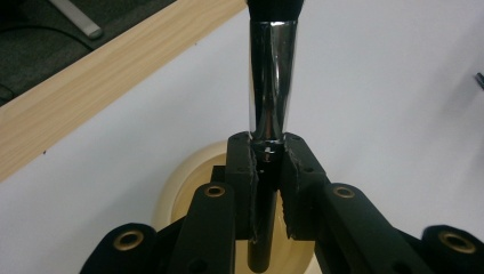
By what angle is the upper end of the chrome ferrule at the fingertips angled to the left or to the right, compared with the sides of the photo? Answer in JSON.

{"direction": "right", "degrees": 3}

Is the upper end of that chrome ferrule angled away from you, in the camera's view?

no

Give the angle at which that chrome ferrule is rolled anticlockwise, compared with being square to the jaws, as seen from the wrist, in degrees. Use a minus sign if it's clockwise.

-1

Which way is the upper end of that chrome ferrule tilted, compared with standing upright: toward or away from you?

away

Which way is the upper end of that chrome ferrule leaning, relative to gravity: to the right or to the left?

left

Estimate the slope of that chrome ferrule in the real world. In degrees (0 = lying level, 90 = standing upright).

51°

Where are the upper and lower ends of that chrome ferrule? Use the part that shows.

x=274, y=20 and x=265, y=161

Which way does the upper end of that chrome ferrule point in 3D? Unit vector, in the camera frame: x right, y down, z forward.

(0.01, -0.89, -0.45)

